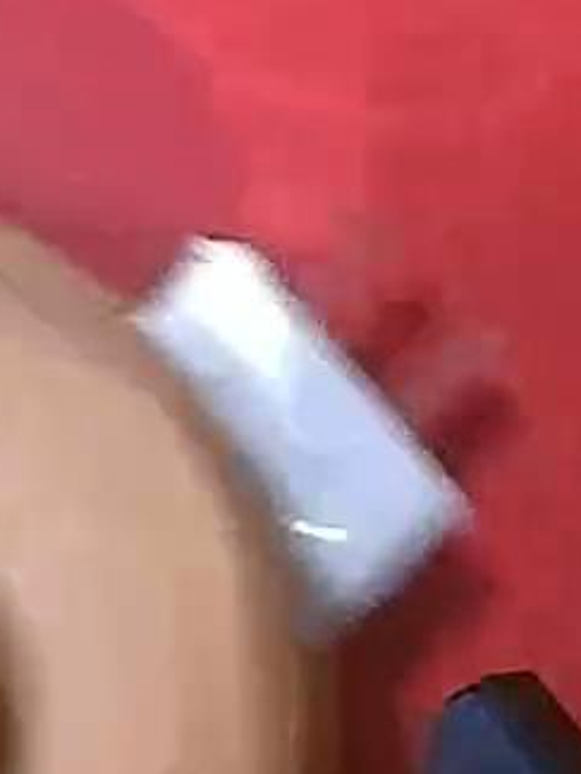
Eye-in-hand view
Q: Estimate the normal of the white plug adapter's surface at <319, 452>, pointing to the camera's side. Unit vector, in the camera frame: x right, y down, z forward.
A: [0.16, -0.11, -0.98]
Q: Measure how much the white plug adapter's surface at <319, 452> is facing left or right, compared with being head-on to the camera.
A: Right by 10°
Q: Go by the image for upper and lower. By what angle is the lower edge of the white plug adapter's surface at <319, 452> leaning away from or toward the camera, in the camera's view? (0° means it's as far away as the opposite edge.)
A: Toward by 4°
